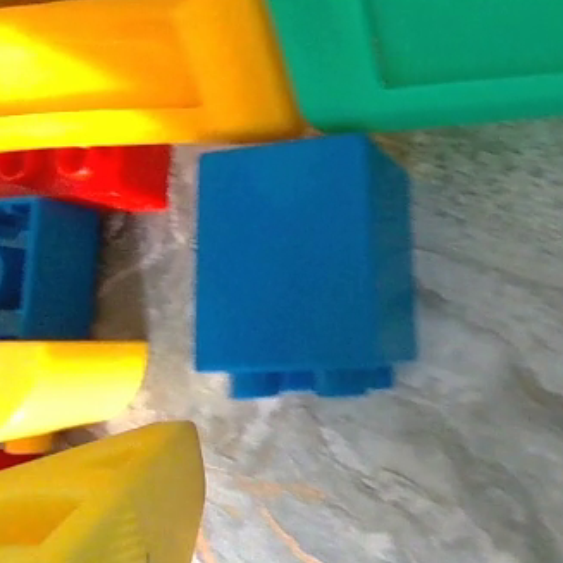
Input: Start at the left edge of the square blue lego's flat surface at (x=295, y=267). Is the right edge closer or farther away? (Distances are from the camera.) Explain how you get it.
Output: Normal (right, down, forward): [-0.40, -0.07, -0.91]
Result: closer
